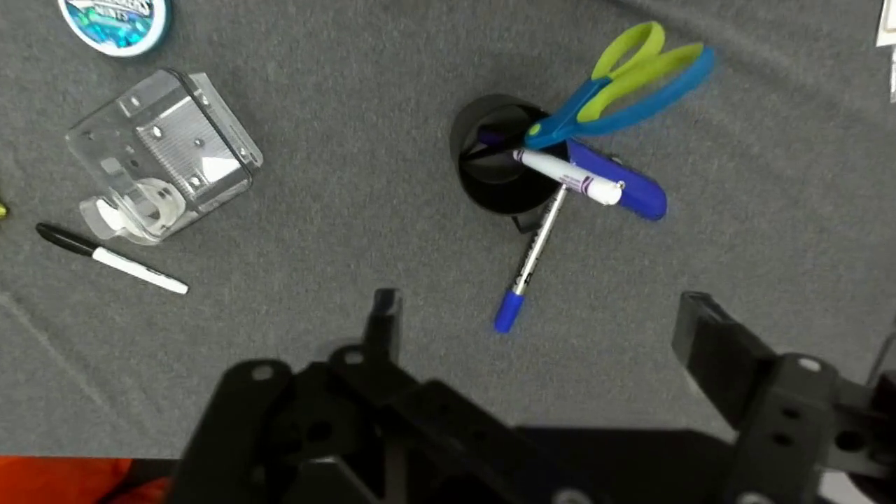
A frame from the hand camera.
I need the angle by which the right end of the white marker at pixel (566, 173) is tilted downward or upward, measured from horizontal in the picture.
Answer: 24° down
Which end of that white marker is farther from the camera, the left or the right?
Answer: left
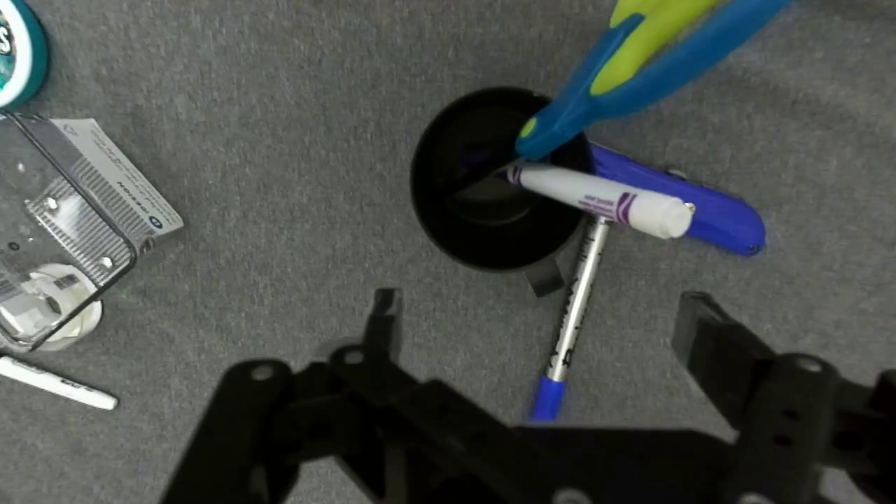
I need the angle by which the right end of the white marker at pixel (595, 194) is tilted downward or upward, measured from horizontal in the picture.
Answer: 18° down
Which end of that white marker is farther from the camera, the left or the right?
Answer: left
